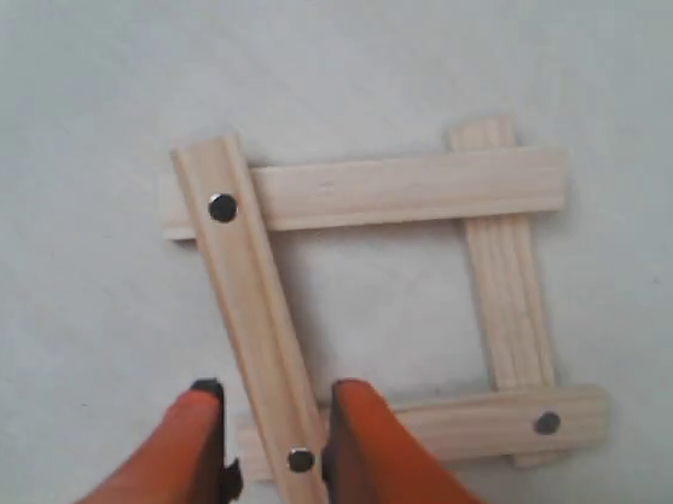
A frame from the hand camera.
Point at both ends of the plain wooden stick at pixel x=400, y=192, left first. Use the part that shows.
x=253, y=204 and x=565, y=177
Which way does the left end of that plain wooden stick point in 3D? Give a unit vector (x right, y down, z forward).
[-0.98, 0.09, -0.18]
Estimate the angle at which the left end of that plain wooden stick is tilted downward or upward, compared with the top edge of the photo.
down by 5 degrees
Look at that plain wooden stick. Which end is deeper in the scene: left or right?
right
